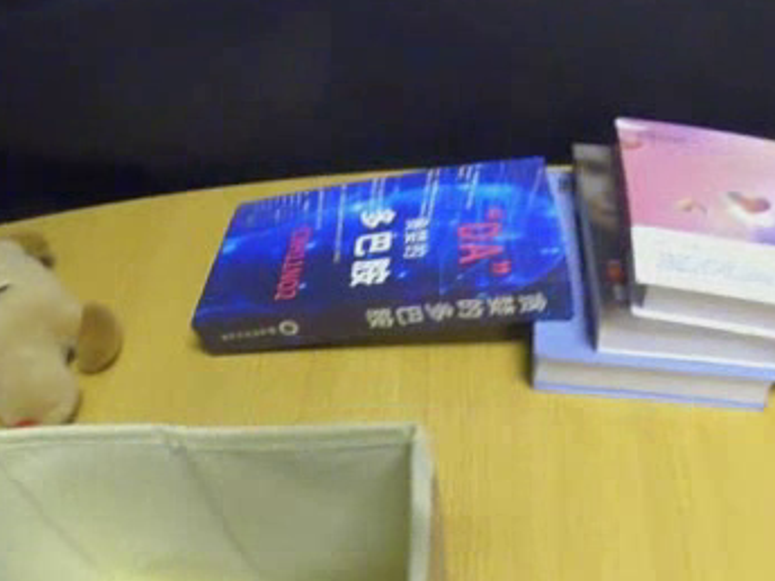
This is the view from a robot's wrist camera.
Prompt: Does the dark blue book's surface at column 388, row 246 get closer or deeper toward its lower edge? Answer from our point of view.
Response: Closer

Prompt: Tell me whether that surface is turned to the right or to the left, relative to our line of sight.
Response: Left

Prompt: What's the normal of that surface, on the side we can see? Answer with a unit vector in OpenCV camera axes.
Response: x=-0.23, y=-0.74, z=-0.63

